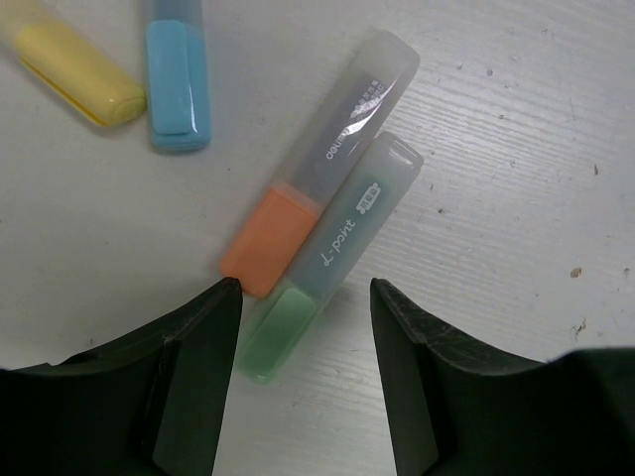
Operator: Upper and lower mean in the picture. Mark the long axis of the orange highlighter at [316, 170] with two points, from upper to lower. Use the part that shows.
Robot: [402, 41] and [238, 287]
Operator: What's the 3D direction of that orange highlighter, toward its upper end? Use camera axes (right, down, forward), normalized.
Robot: [0.55, -0.83, 0.08]
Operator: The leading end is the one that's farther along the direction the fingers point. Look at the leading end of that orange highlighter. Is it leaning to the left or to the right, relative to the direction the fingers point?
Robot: Right
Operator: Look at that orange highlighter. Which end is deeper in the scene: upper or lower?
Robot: Upper
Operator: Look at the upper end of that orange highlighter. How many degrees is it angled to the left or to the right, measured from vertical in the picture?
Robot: 34° right
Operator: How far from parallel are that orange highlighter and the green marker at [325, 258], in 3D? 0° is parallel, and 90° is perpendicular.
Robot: 7°
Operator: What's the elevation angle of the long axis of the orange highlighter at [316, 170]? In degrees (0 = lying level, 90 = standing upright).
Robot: 7°
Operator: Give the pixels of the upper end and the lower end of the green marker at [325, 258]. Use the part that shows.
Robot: [405, 143] and [244, 374]
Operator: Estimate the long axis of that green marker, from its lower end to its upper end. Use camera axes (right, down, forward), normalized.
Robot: [0.57, -0.82, -0.04]
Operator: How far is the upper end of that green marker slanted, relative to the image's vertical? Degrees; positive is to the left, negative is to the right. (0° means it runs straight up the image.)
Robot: -35
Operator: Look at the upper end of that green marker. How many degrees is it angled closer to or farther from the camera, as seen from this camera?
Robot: 4° closer
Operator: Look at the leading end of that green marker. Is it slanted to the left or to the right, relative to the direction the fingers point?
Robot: Right
